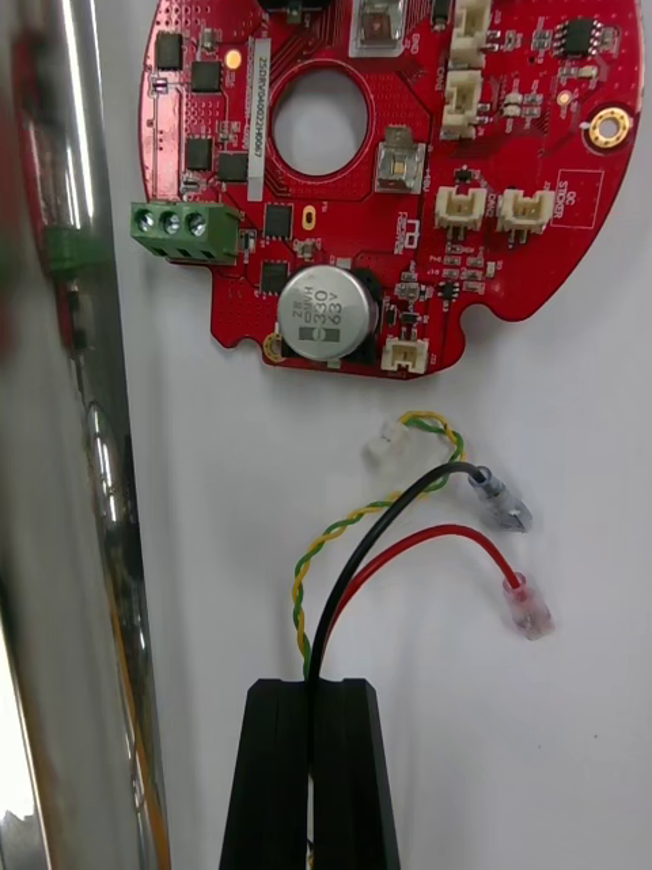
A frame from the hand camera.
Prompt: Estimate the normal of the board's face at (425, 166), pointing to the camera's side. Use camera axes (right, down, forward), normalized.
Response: (-0.20, 0.22, -0.96)

